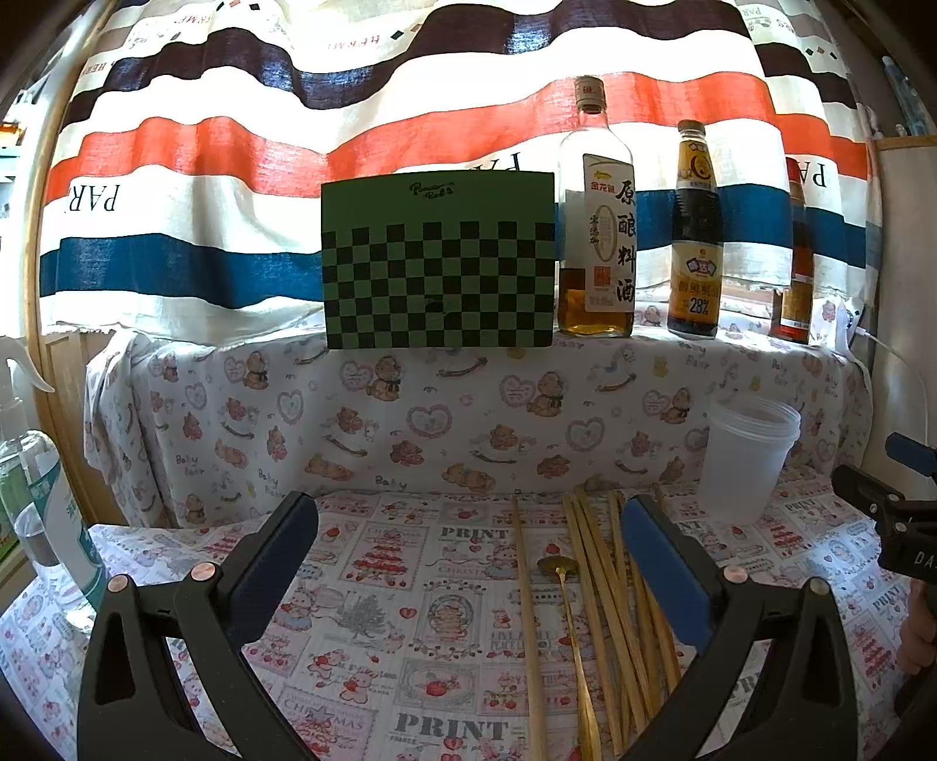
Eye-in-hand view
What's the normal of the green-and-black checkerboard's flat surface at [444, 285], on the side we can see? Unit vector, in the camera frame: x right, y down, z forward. (-0.01, 0.33, -0.94)
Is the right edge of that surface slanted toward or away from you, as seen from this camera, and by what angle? Toward by 4°
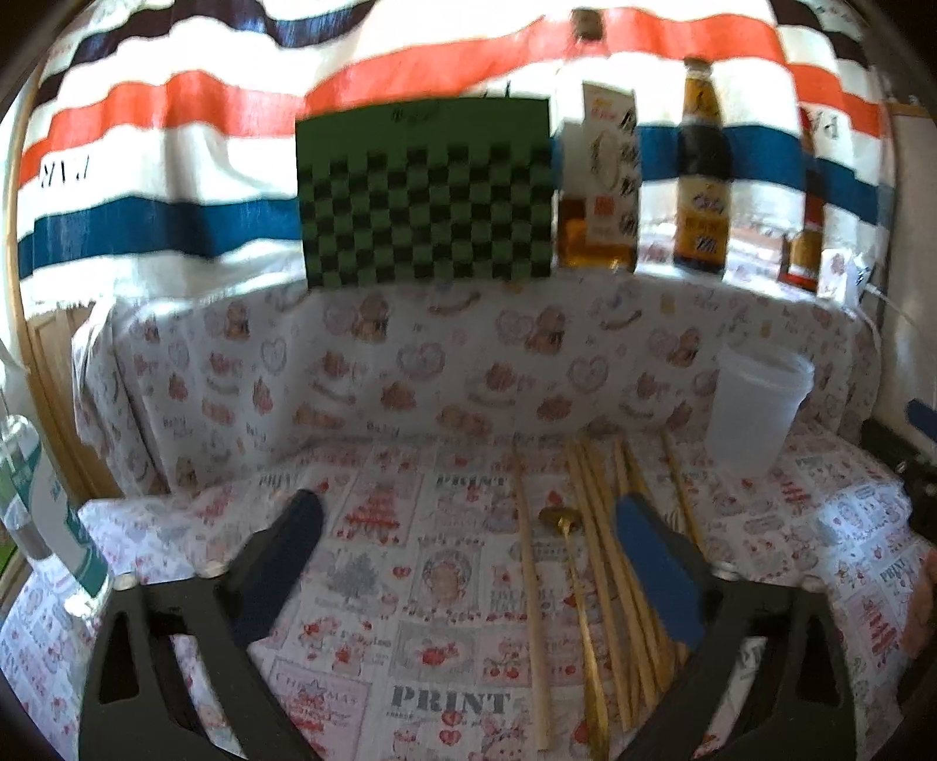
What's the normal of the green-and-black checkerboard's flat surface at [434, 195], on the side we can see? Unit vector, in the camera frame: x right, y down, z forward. (0.00, 0.47, -0.88)
